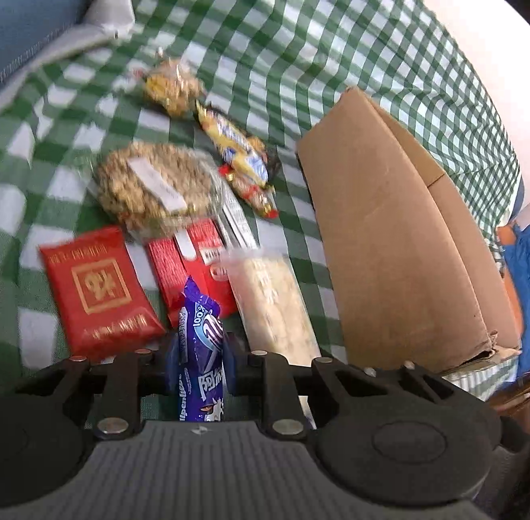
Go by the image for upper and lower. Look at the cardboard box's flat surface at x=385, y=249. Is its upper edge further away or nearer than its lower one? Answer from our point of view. Further away
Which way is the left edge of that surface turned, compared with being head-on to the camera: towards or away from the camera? Away
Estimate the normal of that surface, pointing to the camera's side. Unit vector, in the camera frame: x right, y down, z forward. x=-0.82, y=-0.23, z=-0.52
